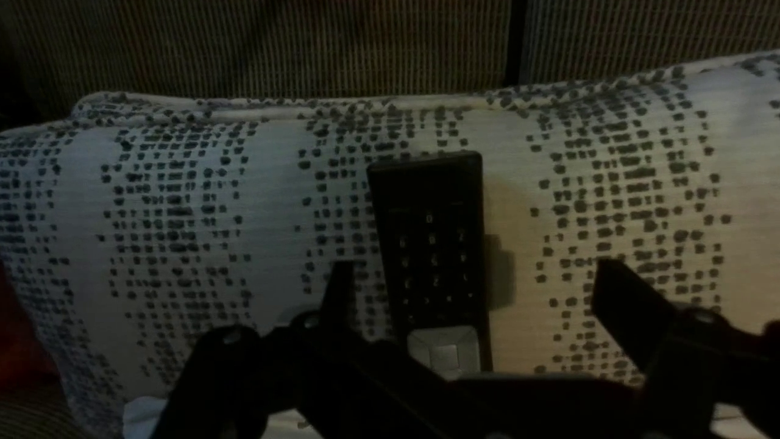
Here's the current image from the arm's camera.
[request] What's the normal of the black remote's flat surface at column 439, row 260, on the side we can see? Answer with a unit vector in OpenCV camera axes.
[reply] (-0.13, 0.30, -0.95)
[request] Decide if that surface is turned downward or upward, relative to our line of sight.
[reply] Downward.
